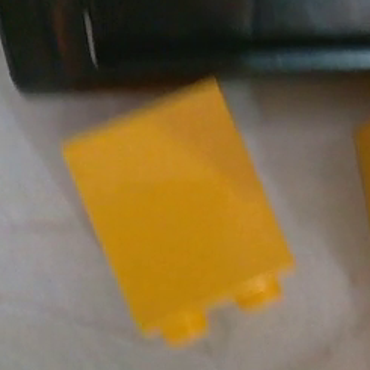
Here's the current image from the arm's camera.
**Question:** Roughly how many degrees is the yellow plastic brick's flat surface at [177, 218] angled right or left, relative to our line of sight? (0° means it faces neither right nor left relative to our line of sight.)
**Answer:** 2 degrees right.

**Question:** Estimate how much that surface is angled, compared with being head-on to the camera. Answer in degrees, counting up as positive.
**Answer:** 1

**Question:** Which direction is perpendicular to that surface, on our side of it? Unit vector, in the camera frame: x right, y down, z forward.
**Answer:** [0.06, -0.08, -1.00]

